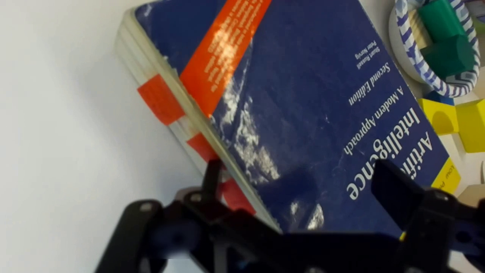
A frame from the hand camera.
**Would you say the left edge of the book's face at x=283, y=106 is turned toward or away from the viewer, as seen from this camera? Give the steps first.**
Normal (right, down, forward): x=0.47, y=-0.13, z=-0.87
Result: toward

